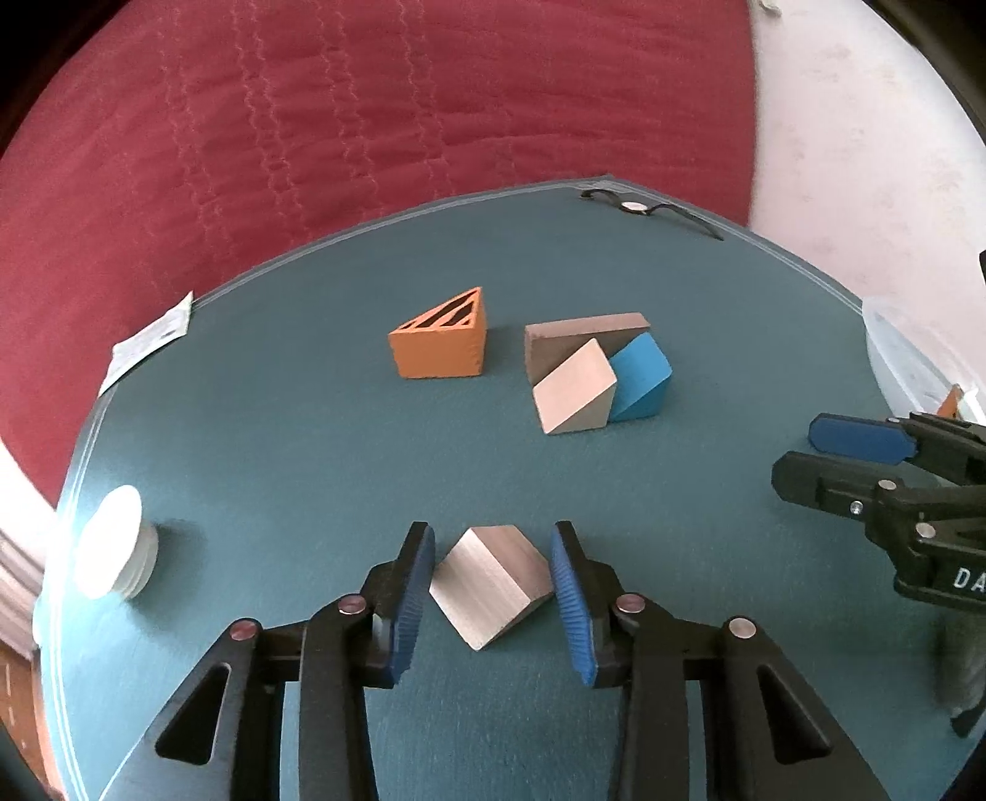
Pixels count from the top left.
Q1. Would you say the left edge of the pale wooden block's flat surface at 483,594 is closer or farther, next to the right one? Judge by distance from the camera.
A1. farther

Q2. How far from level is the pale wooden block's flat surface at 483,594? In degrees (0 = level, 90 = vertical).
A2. 36°

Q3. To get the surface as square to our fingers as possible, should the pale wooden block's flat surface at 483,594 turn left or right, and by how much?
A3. turn it right by 32°

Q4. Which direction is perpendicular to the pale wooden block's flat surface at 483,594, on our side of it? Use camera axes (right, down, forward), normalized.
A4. x=-0.49, y=-0.25, z=-0.84

